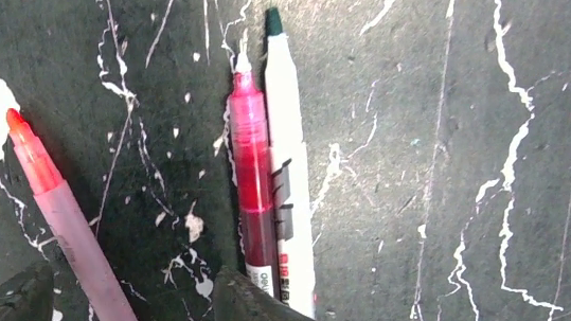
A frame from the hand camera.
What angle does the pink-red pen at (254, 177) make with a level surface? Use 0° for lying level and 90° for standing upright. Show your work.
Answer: Ends: upper (242, 53); lower (264, 298)
Axis, lower to upper (right, down, forward): x=-0.08, y=-0.96, z=-0.27
Up: x=0.19, y=0.26, z=-0.95
Result: 0 deg
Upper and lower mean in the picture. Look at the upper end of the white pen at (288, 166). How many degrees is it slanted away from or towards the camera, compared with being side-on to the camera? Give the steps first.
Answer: Ends: upper (275, 7); lower (300, 318)
Axis, lower to upper (right, down, forward): x=-0.09, y=-0.97, z=-0.22
Result: 15 deg towards
